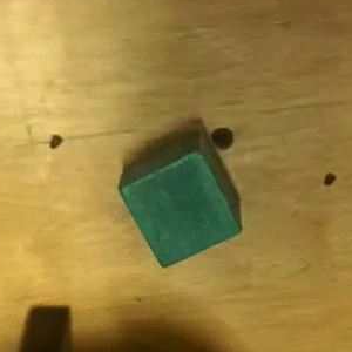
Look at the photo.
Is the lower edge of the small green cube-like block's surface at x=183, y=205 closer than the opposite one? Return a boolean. false
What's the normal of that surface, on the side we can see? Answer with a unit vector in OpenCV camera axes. x=-0.11, y=0.31, z=-0.94
